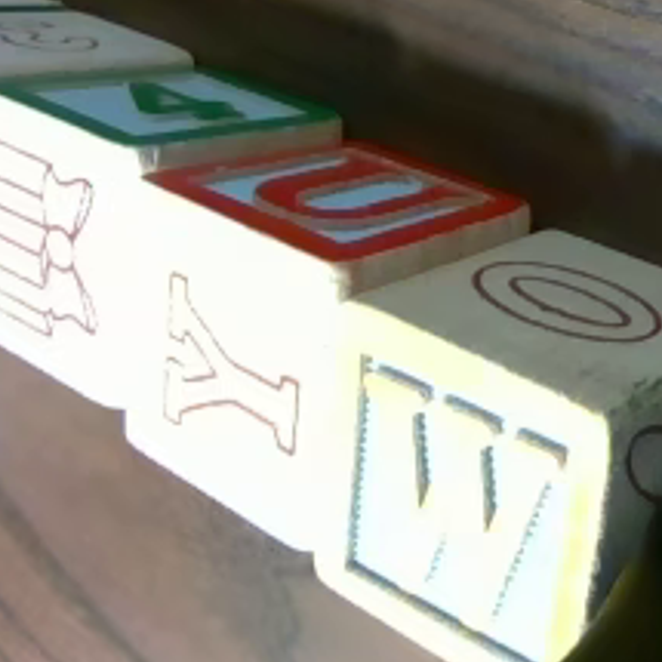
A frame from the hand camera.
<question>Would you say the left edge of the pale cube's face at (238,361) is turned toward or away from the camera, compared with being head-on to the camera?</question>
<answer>away from the camera</answer>
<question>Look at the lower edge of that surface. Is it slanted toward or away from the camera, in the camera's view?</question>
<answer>away from the camera</answer>
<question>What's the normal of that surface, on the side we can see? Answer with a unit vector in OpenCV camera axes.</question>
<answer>[-0.72, 0.24, -0.65]</answer>
